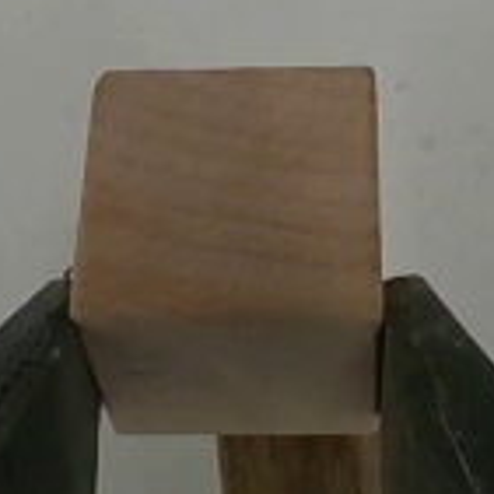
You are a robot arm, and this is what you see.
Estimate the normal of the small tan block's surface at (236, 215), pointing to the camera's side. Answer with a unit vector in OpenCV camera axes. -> [-0.08, -0.44, -0.89]
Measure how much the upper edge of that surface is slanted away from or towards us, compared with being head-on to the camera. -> Away from us by 28°.
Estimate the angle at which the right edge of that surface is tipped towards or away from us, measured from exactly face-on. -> Towards us by 6°.
